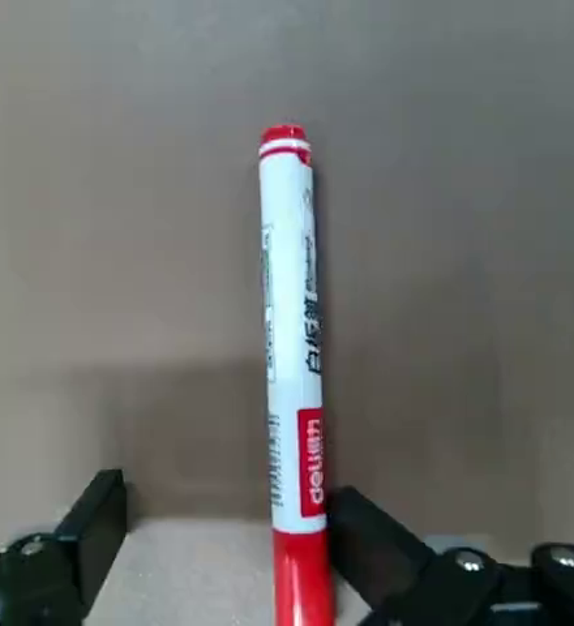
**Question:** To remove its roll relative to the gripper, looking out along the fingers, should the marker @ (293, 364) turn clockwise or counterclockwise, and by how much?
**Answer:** turn it 2 degrees clockwise

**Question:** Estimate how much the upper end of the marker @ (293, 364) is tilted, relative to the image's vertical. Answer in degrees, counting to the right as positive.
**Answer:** -2

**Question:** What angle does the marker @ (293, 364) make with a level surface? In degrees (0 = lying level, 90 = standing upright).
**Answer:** 1 degree

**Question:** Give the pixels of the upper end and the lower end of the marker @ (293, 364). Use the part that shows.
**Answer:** (283, 125) and (304, 625)

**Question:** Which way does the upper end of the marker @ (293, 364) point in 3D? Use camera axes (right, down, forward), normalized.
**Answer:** (-0.04, -0.99, 0.12)

